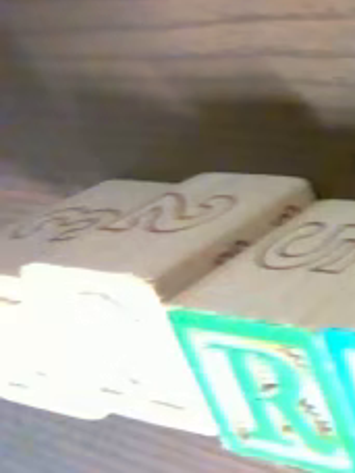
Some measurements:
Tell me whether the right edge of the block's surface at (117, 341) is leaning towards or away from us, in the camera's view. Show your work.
Normal (right, down, forward): x=-0.75, y=0.46, z=-0.47
Result: towards

